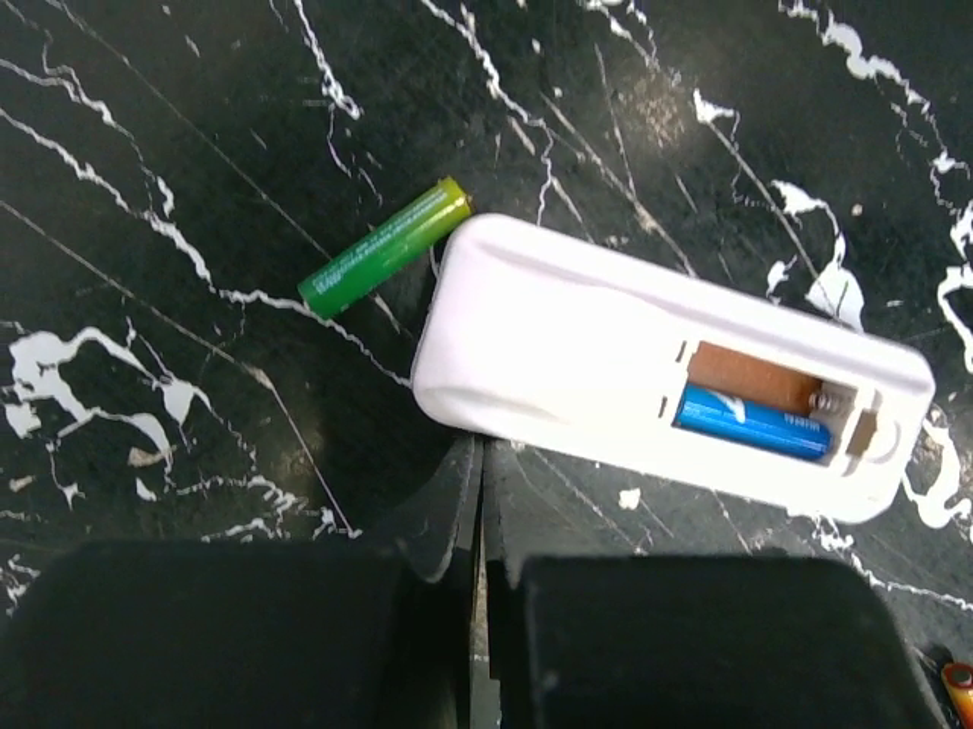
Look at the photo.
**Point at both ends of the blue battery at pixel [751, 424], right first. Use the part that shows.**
[829, 447] and [680, 402]

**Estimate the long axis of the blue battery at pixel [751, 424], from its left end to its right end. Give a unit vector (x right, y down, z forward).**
(0.95, 0.28, 0.12)

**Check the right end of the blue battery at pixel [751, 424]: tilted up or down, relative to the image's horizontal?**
Down

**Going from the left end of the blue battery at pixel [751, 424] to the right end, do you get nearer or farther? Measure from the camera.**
Farther

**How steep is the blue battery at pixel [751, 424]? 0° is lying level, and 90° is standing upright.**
4°

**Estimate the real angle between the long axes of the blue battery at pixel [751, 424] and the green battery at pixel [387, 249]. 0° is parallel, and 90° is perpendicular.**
53°

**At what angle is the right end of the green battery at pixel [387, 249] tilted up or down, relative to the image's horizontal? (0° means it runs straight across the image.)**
36° up

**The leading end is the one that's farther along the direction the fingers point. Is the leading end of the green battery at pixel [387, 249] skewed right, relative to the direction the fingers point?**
Yep

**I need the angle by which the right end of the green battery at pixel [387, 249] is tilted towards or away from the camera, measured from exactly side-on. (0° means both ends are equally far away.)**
7° towards

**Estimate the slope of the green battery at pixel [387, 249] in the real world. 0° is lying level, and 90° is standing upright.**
7°

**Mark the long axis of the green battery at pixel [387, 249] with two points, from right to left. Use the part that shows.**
[465, 192] and [309, 306]

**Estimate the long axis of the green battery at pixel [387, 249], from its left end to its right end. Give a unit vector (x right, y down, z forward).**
(0.82, -0.57, -0.10)

